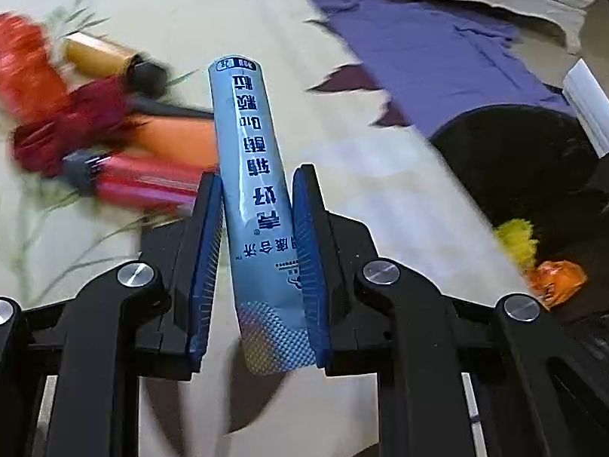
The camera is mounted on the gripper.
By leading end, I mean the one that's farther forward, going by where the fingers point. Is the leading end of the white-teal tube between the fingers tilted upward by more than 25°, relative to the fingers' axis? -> Yes.
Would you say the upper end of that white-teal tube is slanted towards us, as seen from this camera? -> No.
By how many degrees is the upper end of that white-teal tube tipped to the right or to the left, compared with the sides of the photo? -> Left by 7°.
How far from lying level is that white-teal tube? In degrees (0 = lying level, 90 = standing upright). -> 16°.
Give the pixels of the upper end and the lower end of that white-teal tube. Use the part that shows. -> (237, 55) and (275, 373)
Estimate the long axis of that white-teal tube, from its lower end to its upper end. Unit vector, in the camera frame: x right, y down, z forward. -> [-0.16, -0.95, 0.27]
